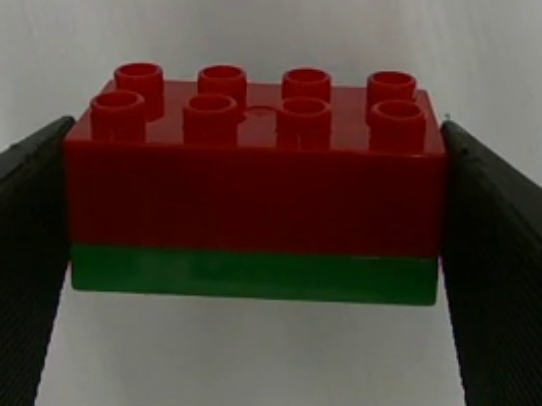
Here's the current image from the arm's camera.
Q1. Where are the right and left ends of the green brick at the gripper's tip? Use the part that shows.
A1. (x=437, y=284) and (x=70, y=267)

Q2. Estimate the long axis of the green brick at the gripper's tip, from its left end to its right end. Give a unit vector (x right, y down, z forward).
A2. x=1.00, y=0.04, z=-0.06

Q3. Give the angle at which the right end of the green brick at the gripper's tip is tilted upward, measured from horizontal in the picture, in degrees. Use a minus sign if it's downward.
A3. -3

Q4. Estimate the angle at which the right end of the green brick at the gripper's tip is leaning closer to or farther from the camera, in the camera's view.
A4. 4° closer to the camera

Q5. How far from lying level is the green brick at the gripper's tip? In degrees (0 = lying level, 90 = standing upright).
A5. 10°

